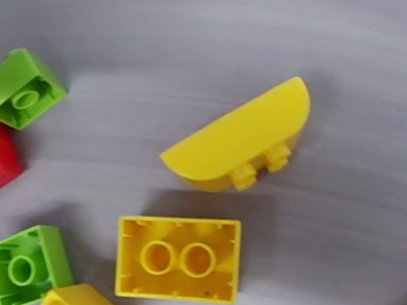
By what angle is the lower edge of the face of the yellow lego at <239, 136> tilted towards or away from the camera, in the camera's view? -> 14° towards the camera.
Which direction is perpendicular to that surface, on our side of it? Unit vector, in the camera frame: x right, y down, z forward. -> x=-0.11, y=-0.21, z=-0.97
